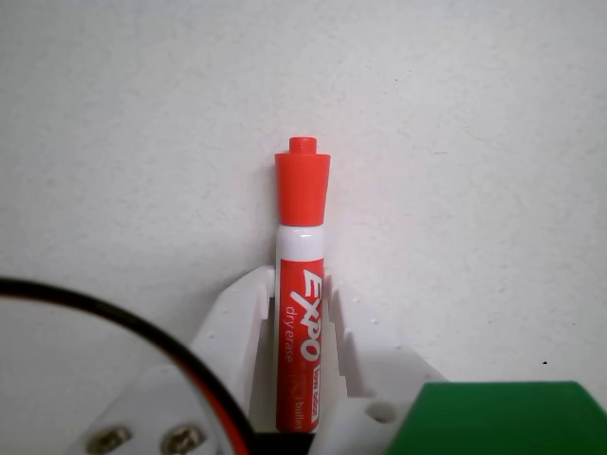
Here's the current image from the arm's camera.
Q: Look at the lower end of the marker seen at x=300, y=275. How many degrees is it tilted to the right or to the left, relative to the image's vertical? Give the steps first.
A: Ends: lower x=297, y=432; upper x=302, y=137
Result: 1° left
